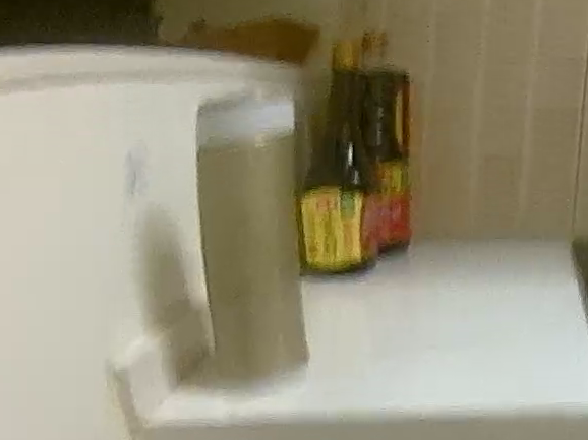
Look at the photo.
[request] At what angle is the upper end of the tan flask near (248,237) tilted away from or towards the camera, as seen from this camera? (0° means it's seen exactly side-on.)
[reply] Towards the camera by 8 deg
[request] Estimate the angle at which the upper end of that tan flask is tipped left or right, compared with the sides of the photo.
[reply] Left by 5 deg
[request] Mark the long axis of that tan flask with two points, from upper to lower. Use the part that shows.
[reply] (244,95) and (267,379)
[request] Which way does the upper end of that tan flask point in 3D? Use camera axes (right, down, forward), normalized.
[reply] [-0.11, -0.99, -0.11]
